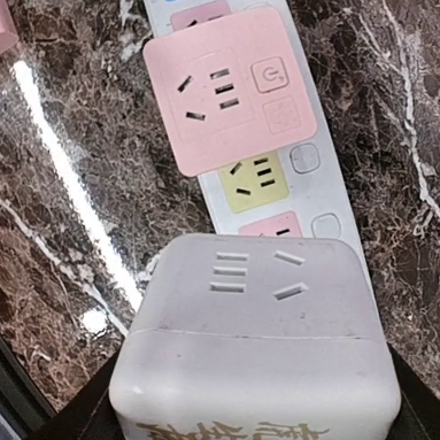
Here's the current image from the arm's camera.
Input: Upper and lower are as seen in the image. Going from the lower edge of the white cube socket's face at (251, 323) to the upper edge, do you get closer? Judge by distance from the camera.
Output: Nope.
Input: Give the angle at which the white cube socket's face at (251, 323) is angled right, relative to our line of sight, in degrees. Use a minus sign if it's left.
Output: 3
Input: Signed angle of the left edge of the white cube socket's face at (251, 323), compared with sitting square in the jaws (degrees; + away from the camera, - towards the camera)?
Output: -3
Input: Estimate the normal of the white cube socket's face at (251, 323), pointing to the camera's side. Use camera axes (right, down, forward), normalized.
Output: x=0.00, y=-0.86, z=-0.50
